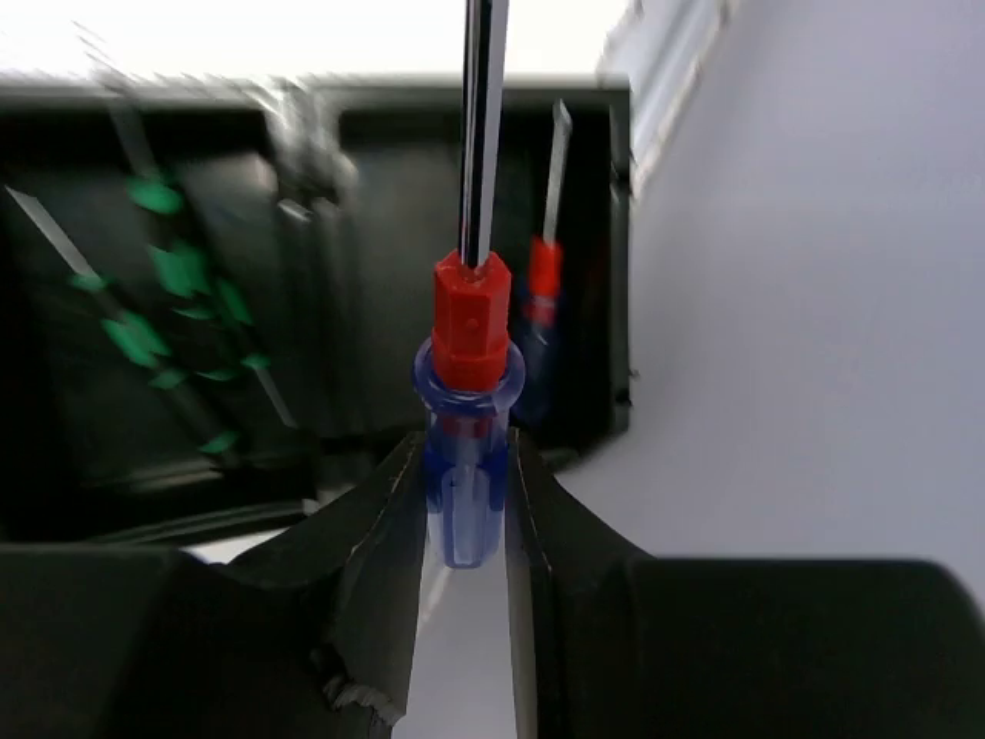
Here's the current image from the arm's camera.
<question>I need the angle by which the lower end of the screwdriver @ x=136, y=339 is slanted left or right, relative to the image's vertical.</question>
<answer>Right by 38°</answer>
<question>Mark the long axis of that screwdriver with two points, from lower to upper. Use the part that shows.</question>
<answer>x=237, y=469 and x=14, y=184</answer>
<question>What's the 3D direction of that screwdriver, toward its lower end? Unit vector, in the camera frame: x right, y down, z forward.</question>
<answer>[0.48, 0.83, 0.29]</answer>
